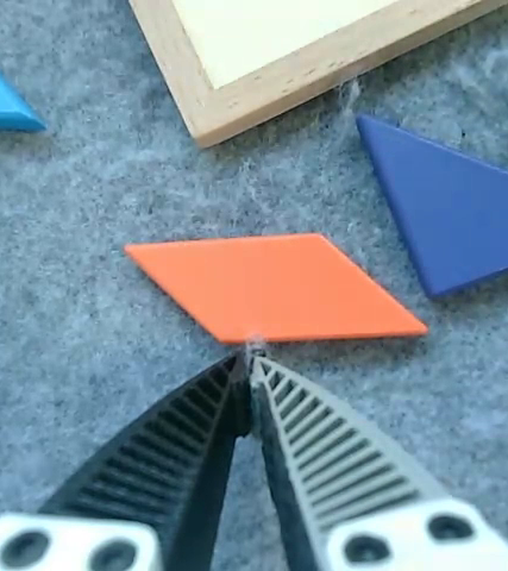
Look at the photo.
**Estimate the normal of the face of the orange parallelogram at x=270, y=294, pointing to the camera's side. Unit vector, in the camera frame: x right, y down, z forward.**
x=-0.16, y=-0.07, z=-0.98

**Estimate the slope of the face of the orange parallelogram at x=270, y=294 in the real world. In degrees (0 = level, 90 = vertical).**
0 deg

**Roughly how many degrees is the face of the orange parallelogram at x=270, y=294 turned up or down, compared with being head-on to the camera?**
3 deg up

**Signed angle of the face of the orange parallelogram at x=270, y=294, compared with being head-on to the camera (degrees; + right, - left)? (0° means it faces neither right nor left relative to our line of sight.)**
-7

